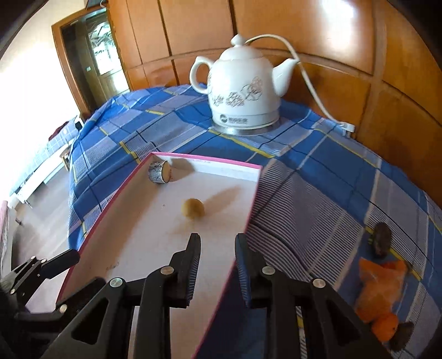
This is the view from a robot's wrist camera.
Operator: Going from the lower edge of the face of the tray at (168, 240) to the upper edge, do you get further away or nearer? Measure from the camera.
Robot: Further away
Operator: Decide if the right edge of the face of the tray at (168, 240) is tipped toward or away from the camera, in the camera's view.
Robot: Toward
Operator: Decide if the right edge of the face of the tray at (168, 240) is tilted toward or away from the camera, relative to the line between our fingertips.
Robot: Toward
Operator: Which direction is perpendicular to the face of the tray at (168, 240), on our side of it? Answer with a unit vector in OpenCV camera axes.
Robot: (-0.12, -0.68, -0.72)
